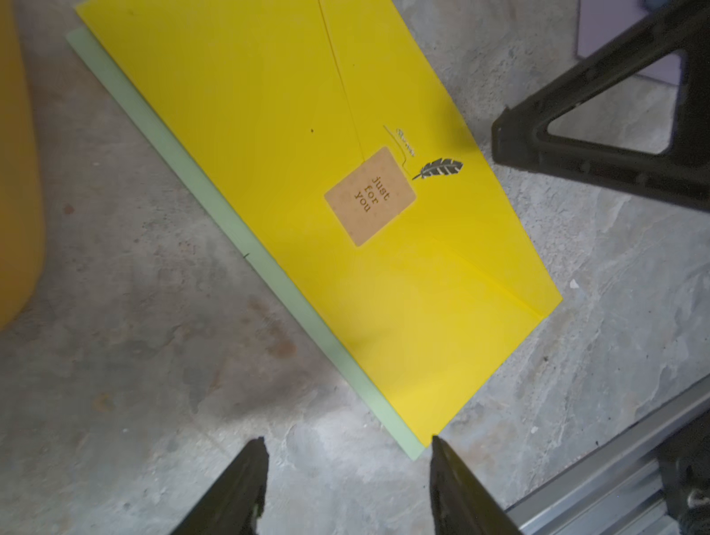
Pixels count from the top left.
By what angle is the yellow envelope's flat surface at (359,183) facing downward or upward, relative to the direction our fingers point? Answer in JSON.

{"direction": "up", "degrees": 22}

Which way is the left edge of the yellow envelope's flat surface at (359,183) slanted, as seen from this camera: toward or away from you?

Toward.

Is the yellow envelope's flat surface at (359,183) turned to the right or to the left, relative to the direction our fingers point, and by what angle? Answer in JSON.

{"direction": "right", "degrees": 16}

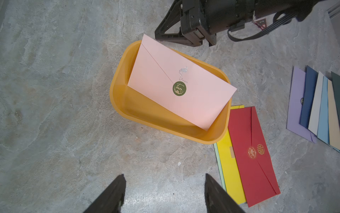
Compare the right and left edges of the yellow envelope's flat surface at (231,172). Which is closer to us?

The left edge.

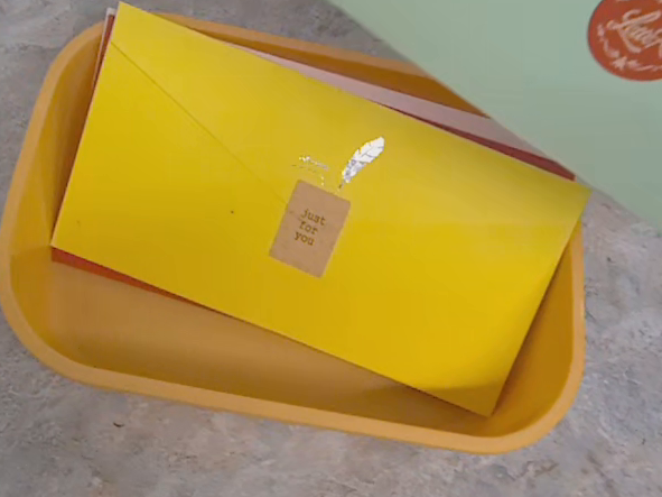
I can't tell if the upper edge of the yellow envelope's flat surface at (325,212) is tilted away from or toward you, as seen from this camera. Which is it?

Toward.

